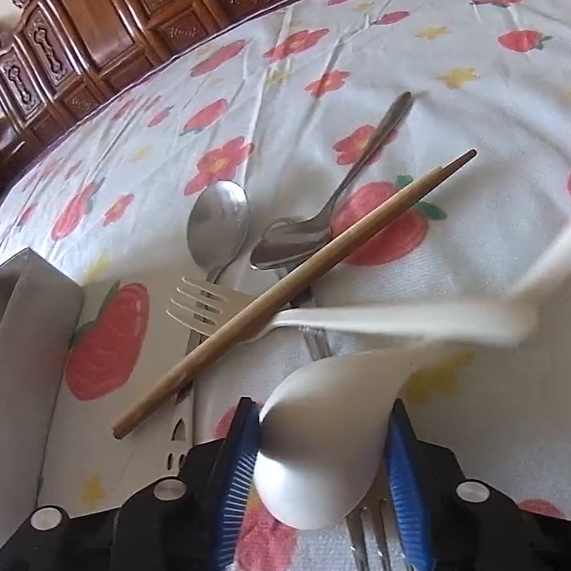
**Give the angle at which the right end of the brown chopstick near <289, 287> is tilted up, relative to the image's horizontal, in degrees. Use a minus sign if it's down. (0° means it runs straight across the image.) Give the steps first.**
Ends: right <473, 148>; left <111, 432>
Result: 38

